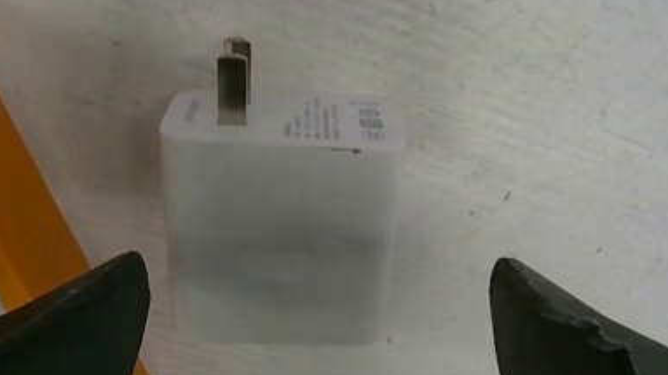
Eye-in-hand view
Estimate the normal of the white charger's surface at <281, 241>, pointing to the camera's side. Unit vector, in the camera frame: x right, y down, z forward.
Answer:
[0.03, 0.46, -0.89]
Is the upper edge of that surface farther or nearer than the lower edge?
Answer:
Nearer.
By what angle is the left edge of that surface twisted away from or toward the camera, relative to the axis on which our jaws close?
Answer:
Toward the camera by 3°.
